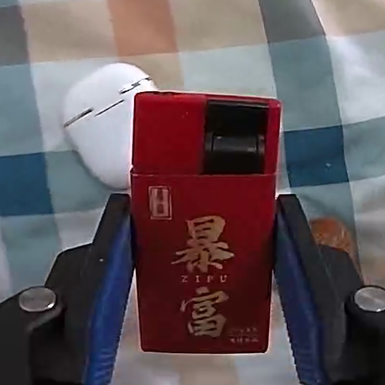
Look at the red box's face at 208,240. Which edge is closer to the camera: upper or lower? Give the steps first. Normal (right, down, forward): x=-0.04, y=0.32, z=-0.95
Result: upper
